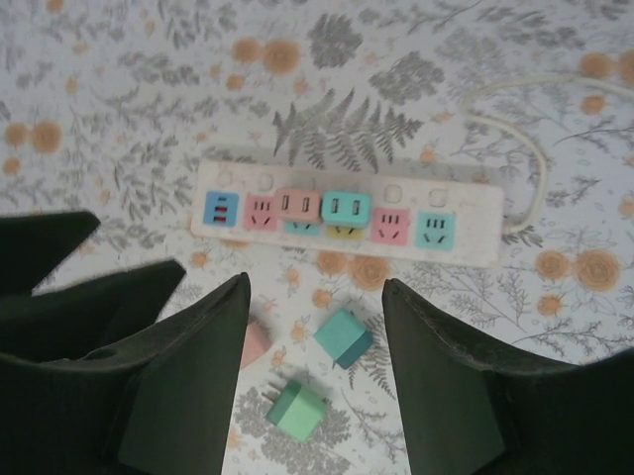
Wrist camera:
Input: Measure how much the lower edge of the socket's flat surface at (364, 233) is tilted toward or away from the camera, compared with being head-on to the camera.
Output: Toward the camera by 4°.
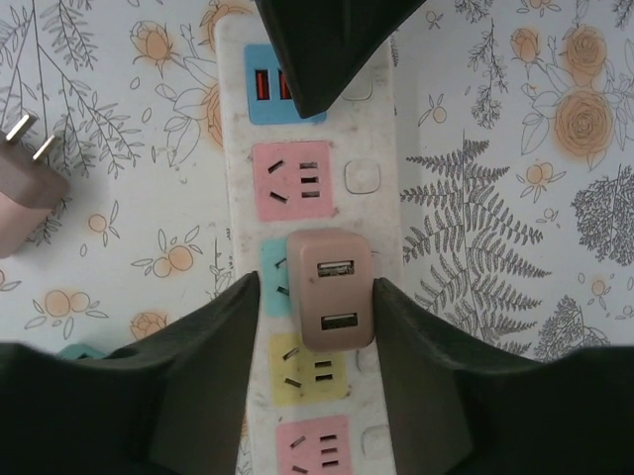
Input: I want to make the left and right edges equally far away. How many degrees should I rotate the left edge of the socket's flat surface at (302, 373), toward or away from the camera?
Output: Turn it away from the camera by 7°.
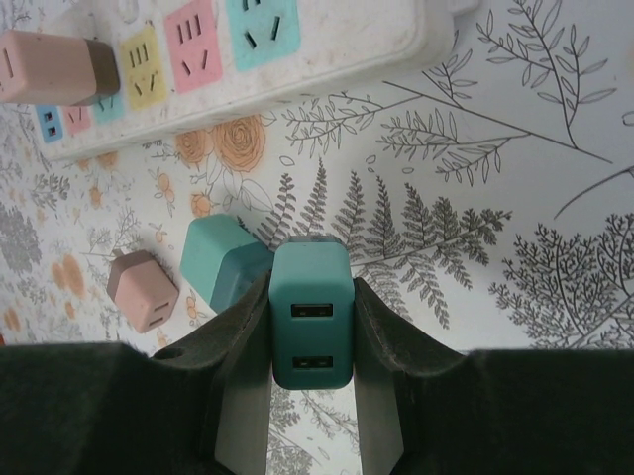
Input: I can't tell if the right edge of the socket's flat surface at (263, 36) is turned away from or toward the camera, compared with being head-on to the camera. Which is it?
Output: Toward the camera.
